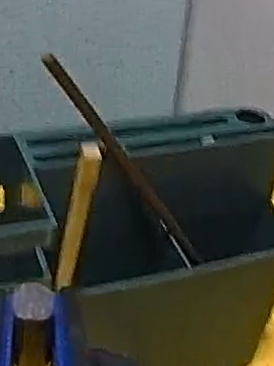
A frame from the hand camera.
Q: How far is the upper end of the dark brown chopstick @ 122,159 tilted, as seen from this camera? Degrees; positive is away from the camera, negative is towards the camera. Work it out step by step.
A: Ends: upper 44,53; lower 198,265
Axis, lower to upper (right, down, forward): [-0.49, -0.66, -0.57]
Result: -34
